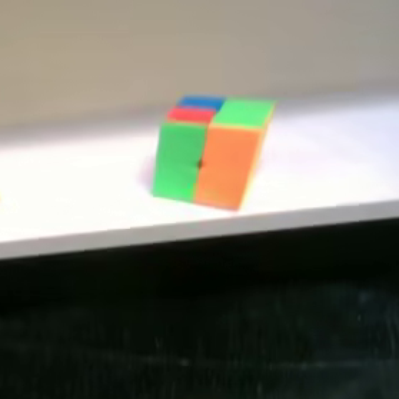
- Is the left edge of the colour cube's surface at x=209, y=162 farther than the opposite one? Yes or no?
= Yes.
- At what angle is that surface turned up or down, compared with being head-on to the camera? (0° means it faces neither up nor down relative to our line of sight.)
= 21° down.
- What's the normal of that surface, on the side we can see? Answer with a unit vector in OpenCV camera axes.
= x=-0.22, y=0.41, z=-0.88
